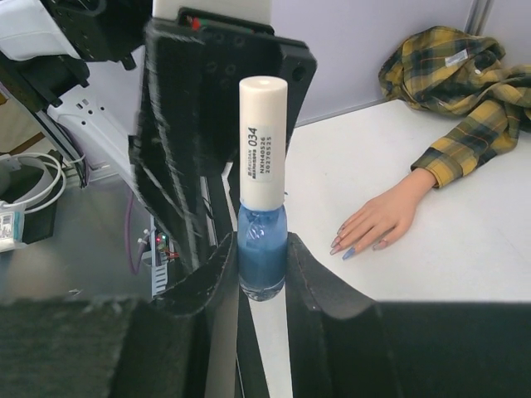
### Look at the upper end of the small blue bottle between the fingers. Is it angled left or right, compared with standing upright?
Right.

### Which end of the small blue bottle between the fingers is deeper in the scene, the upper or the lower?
Lower.

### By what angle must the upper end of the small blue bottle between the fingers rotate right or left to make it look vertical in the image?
Turn it right by 1 deg.

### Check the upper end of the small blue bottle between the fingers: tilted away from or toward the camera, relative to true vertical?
Away.

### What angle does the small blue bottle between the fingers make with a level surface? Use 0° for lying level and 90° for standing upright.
62 deg.

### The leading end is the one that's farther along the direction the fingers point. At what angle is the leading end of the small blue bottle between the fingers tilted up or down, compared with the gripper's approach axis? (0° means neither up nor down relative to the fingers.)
Up by 64 deg.

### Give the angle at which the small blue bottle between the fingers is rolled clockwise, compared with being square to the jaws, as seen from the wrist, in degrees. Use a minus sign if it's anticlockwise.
0

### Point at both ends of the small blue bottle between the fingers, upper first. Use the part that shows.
<260, 76> and <264, 300>

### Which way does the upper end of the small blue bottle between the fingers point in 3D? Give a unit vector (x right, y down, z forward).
(-0.01, -0.92, -0.40)

